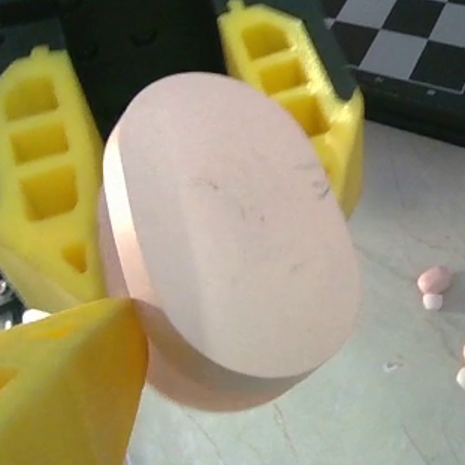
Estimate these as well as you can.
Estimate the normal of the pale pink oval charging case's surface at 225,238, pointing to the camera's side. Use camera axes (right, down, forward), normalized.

x=0.27, y=-0.40, z=-0.87

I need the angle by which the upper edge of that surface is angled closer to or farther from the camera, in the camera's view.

24 deg farther

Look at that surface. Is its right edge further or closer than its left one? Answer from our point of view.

further

